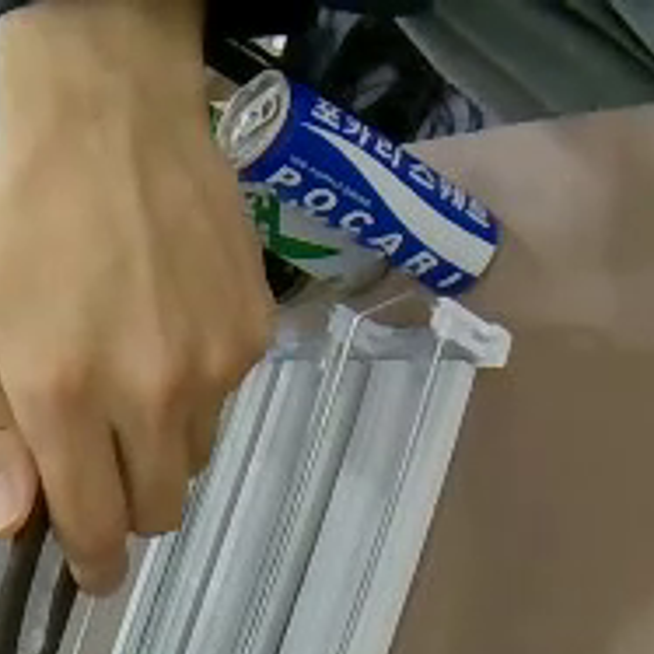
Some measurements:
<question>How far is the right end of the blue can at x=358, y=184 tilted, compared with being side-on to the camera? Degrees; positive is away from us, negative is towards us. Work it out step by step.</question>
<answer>Ends: right x=485, y=269; left x=228, y=106
Axis, left to right (right, down, forward): [0.74, 0.42, 0.53]
Result: 30</answer>
